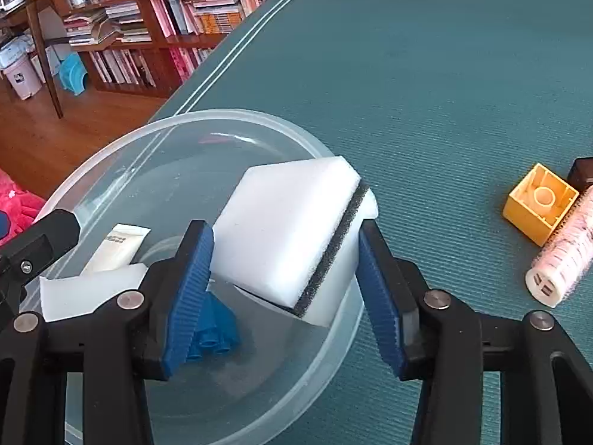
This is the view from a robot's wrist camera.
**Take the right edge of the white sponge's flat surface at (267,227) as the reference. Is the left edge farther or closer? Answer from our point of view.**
farther

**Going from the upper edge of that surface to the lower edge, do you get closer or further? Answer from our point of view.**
closer

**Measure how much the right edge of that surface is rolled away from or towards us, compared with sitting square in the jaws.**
towards by 35 degrees

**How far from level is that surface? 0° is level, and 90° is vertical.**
20 degrees

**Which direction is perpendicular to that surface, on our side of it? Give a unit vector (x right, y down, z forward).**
[-0.53, -0.47, -0.71]

